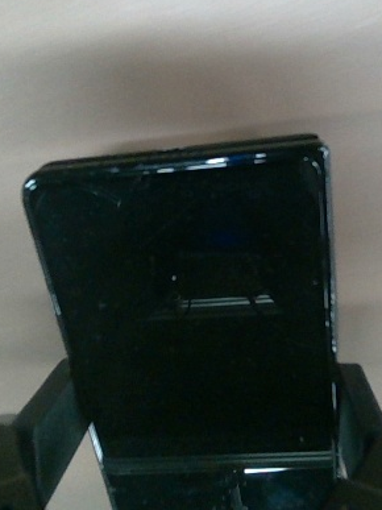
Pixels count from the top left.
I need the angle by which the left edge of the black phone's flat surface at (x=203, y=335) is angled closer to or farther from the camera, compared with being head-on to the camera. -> Farther by 6 degrees
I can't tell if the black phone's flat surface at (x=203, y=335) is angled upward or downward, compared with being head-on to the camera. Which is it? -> Down
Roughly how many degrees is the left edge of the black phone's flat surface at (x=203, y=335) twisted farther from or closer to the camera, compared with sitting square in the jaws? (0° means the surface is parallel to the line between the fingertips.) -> Farther by 1 degree
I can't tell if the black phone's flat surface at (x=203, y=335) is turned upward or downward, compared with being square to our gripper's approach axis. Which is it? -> Down
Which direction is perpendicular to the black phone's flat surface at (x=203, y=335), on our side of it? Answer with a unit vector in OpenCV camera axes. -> x=-0.11, y=0.42, z=-0.90
